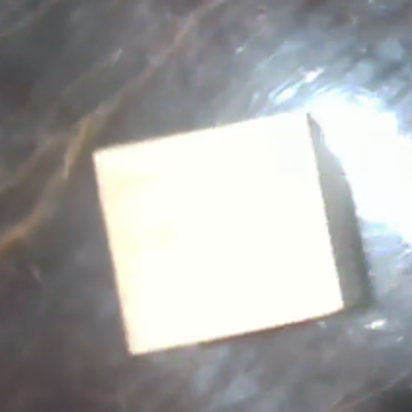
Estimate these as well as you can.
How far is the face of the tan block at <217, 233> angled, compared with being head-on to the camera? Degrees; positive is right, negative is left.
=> -13
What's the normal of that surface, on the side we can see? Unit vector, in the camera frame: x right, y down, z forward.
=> [-0.24, -0.02, -0.97]
